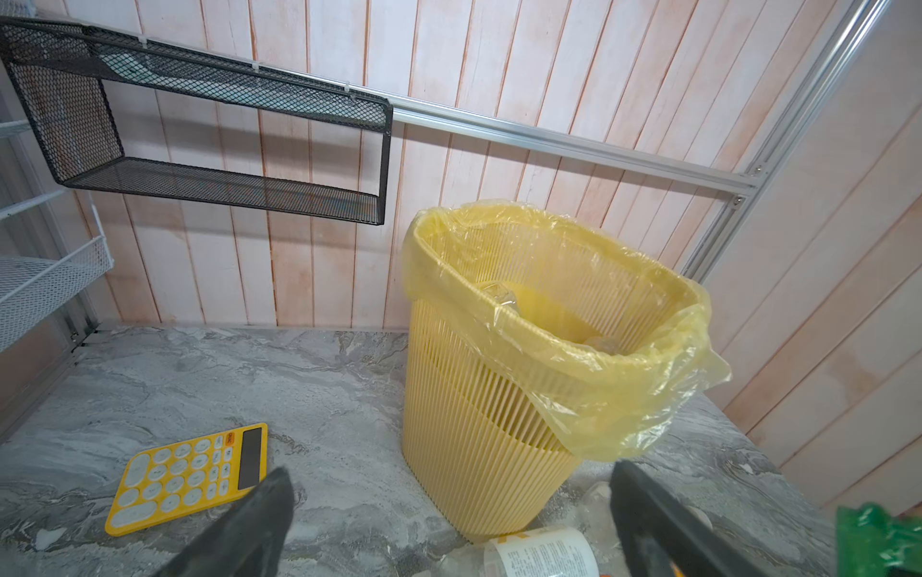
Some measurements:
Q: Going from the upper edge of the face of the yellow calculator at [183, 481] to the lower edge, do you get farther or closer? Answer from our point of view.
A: Closer
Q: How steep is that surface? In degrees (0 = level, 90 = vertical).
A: 3°
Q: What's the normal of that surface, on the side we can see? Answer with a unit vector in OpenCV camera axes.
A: x=0.16, y=-0.83, z=-0.54
